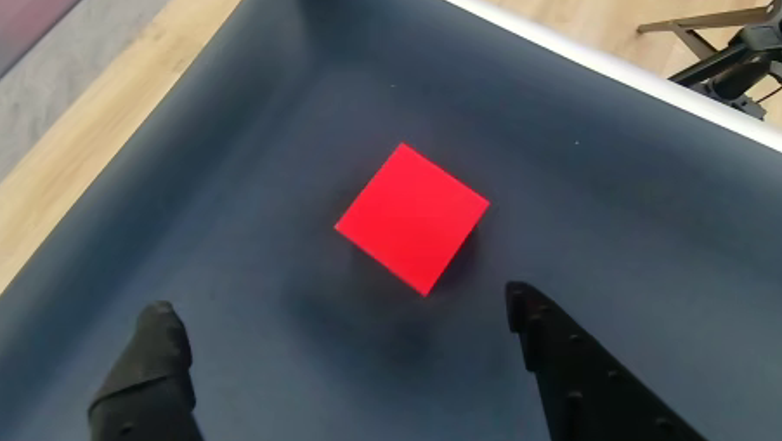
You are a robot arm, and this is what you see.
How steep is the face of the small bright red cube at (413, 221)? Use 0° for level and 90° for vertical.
2 deg

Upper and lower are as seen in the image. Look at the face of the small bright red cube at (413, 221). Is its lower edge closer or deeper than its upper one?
Closer

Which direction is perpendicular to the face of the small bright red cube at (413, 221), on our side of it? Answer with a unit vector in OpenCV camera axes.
(-0.07, -0.17, -0.98)

